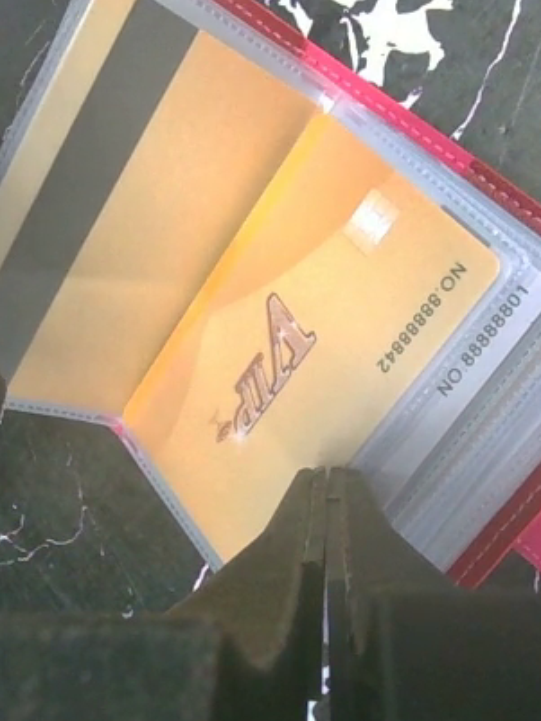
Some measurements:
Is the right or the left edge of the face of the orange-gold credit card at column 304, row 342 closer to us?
Right.
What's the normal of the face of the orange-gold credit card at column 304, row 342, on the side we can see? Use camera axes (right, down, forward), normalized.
[-0.60, -0.04, -0.80]
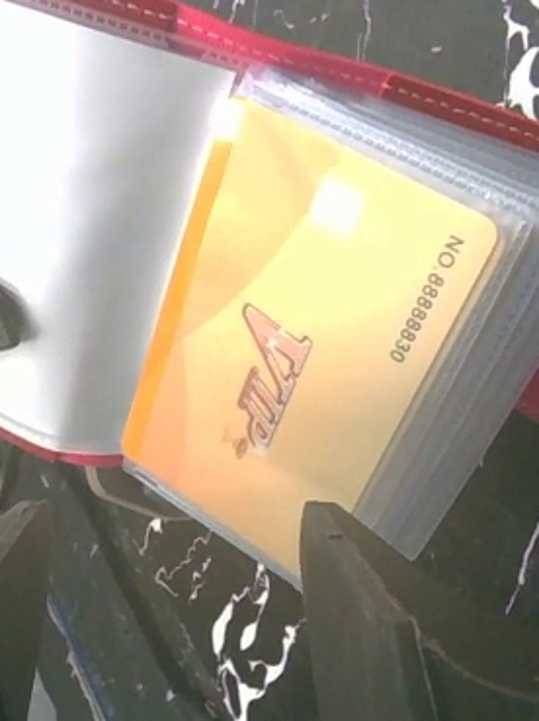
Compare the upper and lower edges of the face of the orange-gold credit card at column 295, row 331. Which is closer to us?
Upper.
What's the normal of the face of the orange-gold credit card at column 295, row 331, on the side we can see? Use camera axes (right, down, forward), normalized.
[-0.52, 0.23, -0.82]
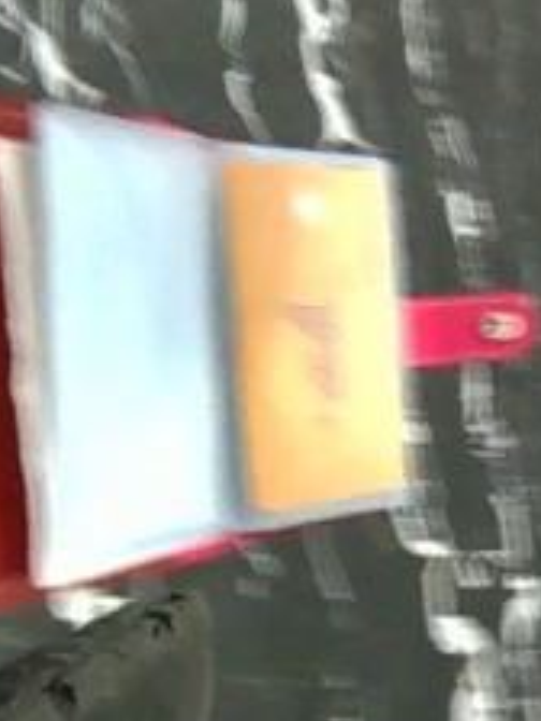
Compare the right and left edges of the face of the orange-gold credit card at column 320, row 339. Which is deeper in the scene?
Right.
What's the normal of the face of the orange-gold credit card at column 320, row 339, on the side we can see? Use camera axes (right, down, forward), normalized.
[0.67, -0.05, -0.74]
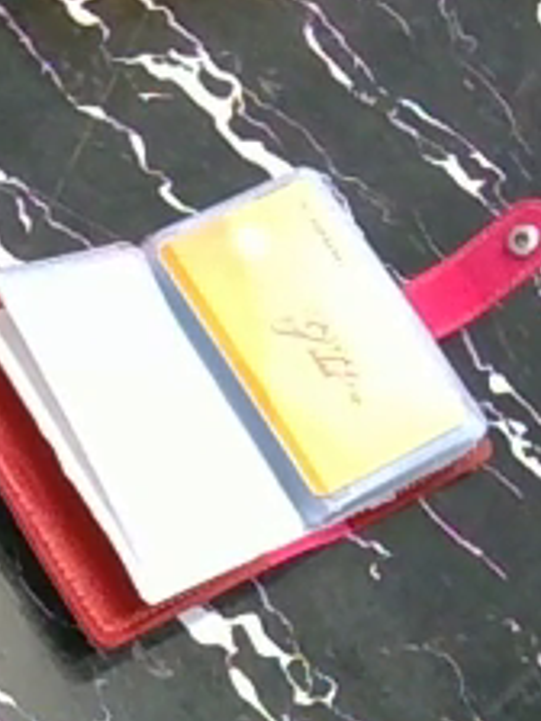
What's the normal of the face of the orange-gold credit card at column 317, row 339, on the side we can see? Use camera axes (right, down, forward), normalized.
[0.34, -0.46, -0.82]
